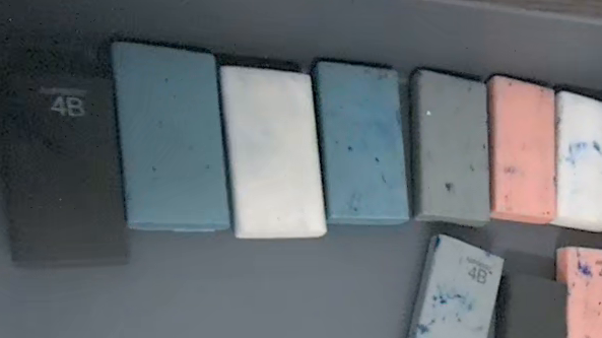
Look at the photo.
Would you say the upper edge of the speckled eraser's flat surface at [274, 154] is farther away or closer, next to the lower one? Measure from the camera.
farther away
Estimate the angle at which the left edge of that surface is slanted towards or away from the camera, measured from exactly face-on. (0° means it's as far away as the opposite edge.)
11° towards the camera
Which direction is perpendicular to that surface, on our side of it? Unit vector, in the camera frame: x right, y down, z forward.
x=0.21, y=-0.22, z=-0.95
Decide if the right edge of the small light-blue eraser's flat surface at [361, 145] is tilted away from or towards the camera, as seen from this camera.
away from the camera
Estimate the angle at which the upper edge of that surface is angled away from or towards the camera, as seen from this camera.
17° away from the camera
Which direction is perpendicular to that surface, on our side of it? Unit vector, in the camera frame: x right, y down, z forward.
x=0.20, y=-0.25, z=-0.95
